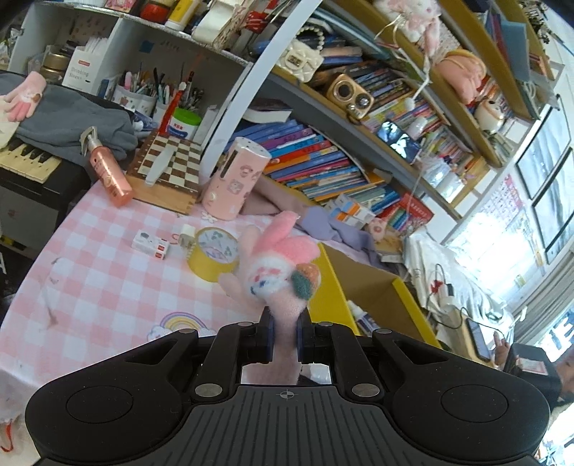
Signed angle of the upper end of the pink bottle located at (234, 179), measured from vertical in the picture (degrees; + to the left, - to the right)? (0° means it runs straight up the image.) -29
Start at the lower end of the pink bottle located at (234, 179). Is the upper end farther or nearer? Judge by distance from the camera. nearer
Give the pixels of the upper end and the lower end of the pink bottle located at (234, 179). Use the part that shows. (256, 142) and (214, 216)
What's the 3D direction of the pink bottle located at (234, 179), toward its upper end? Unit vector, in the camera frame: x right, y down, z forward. x=0.53, y=-0.72, z=-0.45
